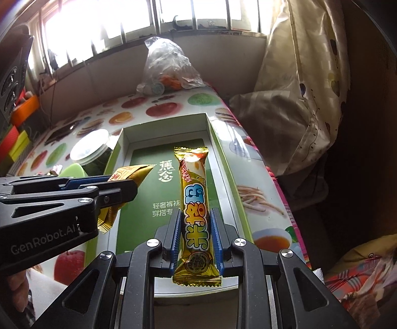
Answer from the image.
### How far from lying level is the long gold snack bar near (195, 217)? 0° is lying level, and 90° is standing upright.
9°.

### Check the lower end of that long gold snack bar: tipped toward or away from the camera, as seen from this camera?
Toward the camera.

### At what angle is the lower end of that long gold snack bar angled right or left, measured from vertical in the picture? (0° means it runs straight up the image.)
2° right.

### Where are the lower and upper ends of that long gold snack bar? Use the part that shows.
(197, 287) and (192, 146)

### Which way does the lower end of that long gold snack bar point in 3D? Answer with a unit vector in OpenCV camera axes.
x=0.05, y=0.79, z=-0.61

